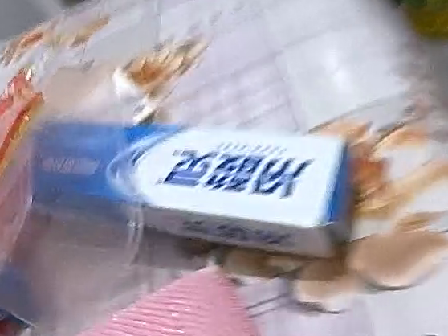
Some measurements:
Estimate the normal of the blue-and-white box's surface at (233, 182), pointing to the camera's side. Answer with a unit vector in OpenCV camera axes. (-0.37, -0.53, -0.76)
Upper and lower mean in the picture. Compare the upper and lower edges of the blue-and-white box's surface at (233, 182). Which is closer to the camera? The lower edge.
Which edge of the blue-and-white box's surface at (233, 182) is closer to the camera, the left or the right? The right edge.
